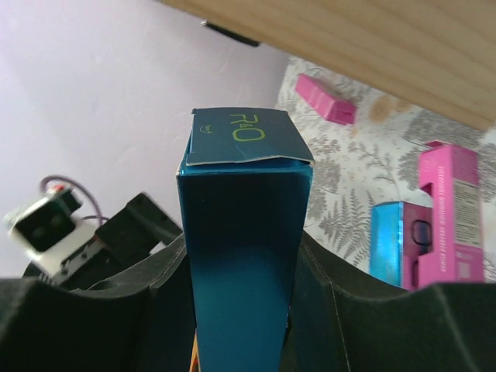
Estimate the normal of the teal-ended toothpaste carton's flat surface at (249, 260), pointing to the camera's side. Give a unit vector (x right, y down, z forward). x=0.11, y=0.53, z=-0.84
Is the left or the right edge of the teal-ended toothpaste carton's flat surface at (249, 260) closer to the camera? the left edge
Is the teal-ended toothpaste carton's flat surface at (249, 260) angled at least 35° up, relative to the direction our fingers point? no
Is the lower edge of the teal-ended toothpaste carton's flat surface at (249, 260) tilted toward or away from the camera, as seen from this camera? away from the camera
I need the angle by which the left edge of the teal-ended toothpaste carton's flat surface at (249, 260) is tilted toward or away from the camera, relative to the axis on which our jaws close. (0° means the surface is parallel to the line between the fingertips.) toward the camera by 7°
